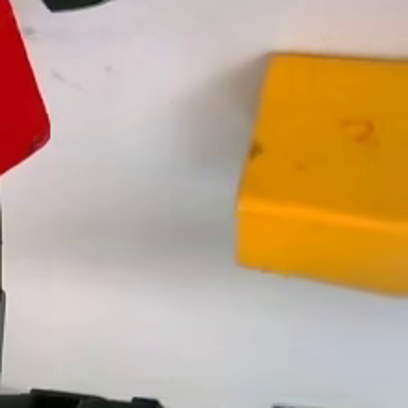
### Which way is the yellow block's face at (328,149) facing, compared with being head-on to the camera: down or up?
Up.

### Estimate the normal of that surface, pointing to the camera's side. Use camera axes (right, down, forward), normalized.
x=-0.02, y=-0.44, z=-0.90

